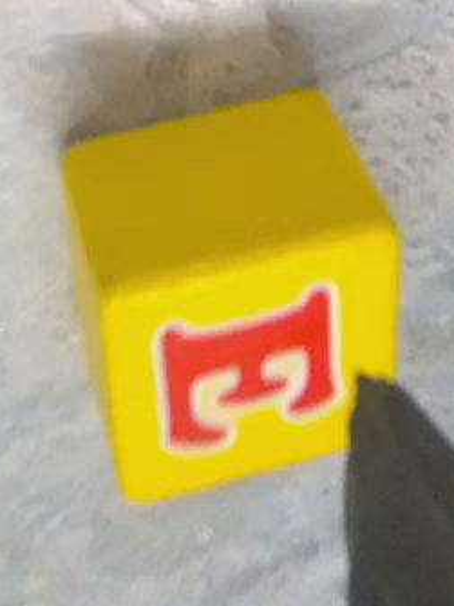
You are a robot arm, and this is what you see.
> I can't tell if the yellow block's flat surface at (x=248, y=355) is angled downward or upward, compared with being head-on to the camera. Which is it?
down
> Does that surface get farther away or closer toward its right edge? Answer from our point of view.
farther away
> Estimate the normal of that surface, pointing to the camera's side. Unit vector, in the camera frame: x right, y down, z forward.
(0.28, 0.71, -0.65)
